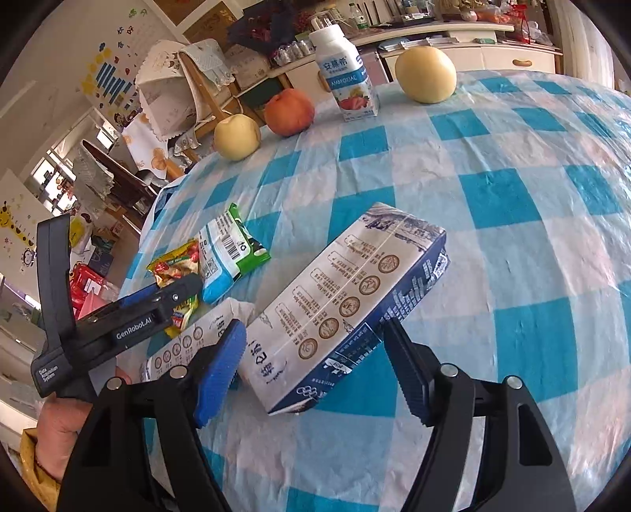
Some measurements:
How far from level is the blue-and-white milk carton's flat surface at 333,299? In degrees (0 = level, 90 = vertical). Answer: 5 degrees
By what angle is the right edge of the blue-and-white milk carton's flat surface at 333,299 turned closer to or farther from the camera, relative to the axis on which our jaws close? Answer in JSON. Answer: {"direction": "closer", "degrees": 27}
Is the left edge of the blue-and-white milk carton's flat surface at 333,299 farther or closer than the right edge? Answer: farther
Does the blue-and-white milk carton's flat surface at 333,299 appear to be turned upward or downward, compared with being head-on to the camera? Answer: up
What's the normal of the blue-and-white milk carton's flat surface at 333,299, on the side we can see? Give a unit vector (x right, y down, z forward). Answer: [-0.46, -0.58, -0.67]
